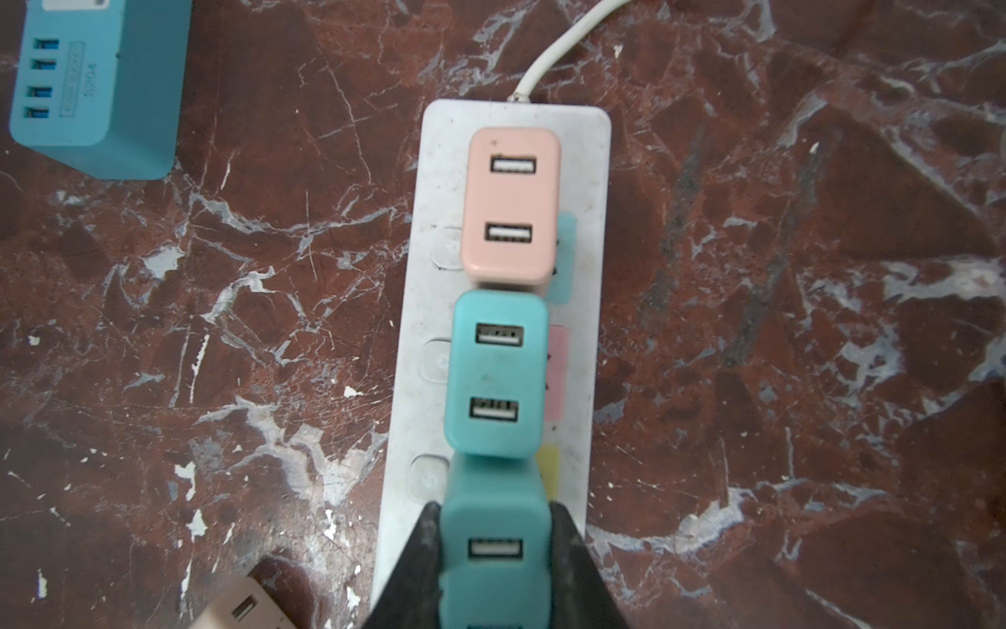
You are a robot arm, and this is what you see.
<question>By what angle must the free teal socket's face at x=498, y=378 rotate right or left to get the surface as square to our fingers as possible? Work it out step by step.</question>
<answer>Normal (right, down, forward): x=-0.01, y=-0.12, z=-0.99
Fingers: x=-0.04, y=-0.44, z=0.89
Result: turn it 4° right</answer>
